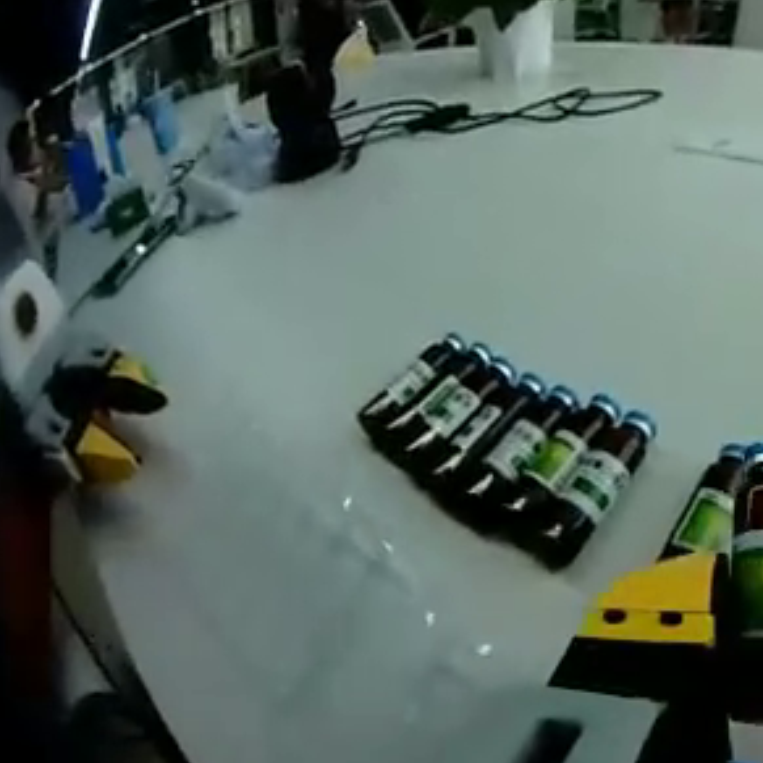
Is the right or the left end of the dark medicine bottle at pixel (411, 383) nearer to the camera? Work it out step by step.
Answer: Ends: right (461, 339); left (362, 429)
Axis, left to right (right, down, forward): (0.75, -0.60, 0.28)
Result: the left end
